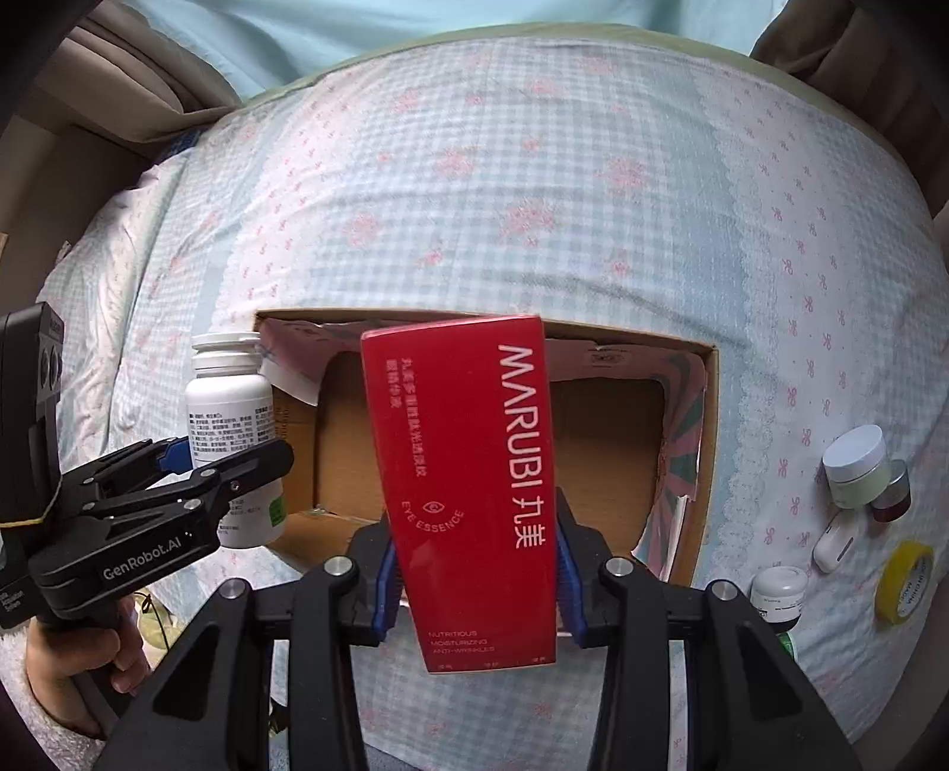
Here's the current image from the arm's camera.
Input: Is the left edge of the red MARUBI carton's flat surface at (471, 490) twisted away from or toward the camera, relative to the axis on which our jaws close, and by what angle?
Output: 0°
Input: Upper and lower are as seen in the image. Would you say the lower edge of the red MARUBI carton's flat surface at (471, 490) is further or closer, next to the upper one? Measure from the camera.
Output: further
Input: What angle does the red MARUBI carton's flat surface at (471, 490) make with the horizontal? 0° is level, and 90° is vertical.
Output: 18°
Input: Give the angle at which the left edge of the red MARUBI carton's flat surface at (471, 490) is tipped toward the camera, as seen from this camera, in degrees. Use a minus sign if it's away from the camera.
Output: -1
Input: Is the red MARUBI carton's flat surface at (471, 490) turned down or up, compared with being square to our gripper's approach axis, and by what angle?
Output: 7° up
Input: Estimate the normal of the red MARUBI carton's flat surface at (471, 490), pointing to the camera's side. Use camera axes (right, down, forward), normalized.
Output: x=-0.01, y=0.08, z=-1.00
